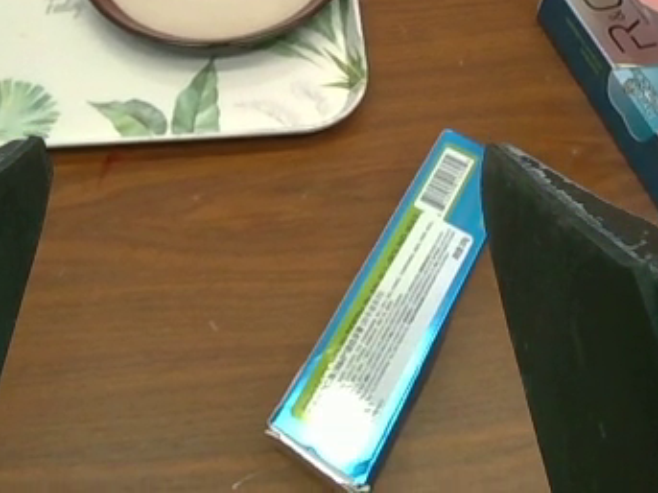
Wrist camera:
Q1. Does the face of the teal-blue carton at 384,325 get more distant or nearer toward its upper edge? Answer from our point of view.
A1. more distant

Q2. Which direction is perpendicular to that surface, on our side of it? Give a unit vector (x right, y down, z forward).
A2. (0.02, -0.42, -0.91)

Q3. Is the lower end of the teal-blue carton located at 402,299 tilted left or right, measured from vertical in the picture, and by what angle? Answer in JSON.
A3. {"direction": "left", "degrees": 26}

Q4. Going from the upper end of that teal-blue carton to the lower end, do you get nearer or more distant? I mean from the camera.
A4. nearer

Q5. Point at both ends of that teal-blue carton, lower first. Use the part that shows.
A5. 319,471 and 478,142

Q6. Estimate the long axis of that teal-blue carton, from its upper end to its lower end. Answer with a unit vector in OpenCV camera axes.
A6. (-0.47, 0.79, -0.38)

